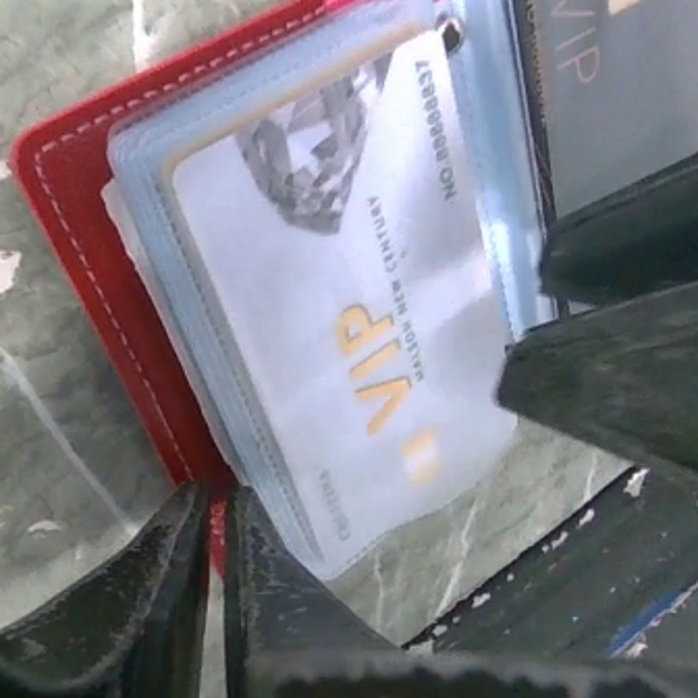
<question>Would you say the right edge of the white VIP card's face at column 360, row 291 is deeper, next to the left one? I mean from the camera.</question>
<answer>yes</answer>
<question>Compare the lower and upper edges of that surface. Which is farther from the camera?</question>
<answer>the lower edge</answer>
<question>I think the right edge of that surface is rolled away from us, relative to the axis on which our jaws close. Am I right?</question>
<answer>yes</answer>
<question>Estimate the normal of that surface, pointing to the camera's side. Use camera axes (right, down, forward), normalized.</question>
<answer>[0.61, 0.25, -0.75]</answer>
